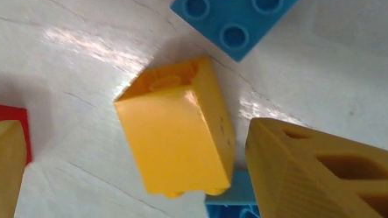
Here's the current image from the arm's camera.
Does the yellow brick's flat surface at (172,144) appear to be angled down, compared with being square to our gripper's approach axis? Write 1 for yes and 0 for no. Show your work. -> Normal (right, down, forward): [-0.17, 0.44, -0.88]
Fingers: [-0.14, -0.67, 0.73]
Result: 0
